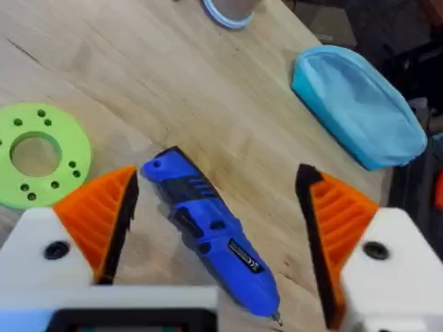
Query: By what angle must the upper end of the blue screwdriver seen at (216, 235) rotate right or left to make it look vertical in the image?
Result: Turn it right by 34 degrees
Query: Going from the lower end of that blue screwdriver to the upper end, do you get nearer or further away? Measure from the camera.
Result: Nearer
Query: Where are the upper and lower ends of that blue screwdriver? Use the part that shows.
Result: (160, 152) and (280, 327)
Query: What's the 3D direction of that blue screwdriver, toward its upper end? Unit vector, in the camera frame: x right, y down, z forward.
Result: (-0.55, -0.82, -0.13)
